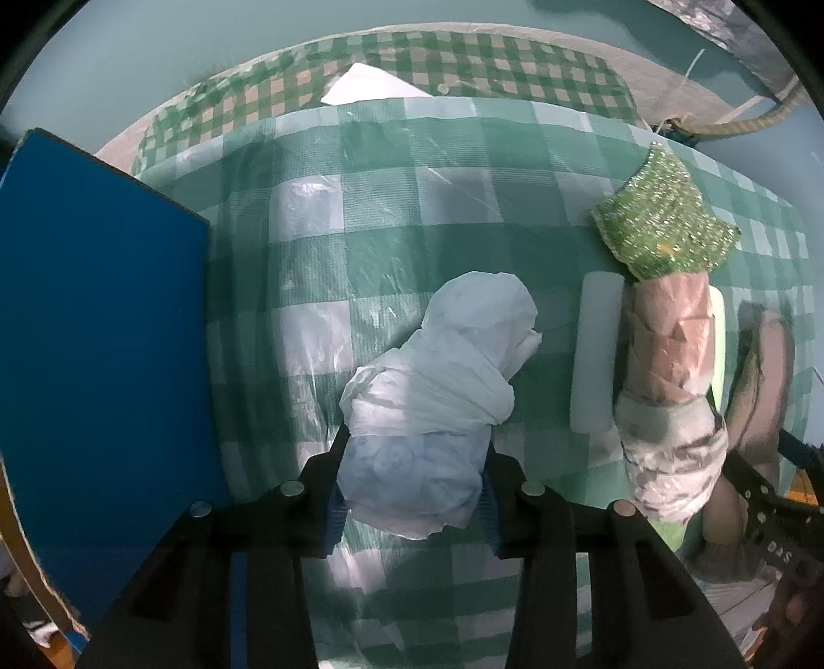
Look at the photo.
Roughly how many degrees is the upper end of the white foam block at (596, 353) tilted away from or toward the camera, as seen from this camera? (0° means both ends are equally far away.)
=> toward the camera by 1 degree
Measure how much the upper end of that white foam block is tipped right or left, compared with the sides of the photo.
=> right by 5 degrees
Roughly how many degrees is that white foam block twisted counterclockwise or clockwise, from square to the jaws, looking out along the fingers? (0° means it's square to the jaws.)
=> clockwise by 4 degrees
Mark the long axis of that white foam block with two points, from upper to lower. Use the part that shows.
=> (600, 271) and (585, 434)
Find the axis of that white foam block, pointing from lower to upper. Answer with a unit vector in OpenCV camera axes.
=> (0.08, -1.00, -0.01)
